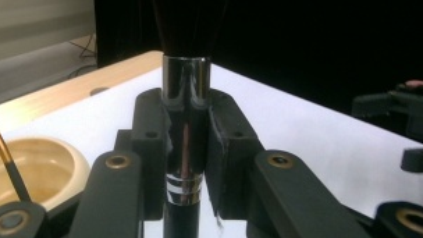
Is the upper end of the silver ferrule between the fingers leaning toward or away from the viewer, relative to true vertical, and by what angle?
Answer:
Away from the viewer by 12°
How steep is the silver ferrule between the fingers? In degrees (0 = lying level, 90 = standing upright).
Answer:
76°
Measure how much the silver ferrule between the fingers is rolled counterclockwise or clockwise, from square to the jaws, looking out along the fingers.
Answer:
0°
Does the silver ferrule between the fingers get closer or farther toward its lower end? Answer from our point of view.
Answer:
Farther
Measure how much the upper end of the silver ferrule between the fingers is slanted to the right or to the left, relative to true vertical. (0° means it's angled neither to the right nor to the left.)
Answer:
To the left by 8°
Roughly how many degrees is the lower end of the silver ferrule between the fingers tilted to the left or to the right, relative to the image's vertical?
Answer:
To the left by 2°
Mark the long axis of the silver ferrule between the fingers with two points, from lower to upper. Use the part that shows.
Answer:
(184, 205) and (189, 56)
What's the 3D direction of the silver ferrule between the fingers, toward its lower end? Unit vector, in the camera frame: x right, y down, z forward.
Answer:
x=-0.06, y=0.93, z=0.36
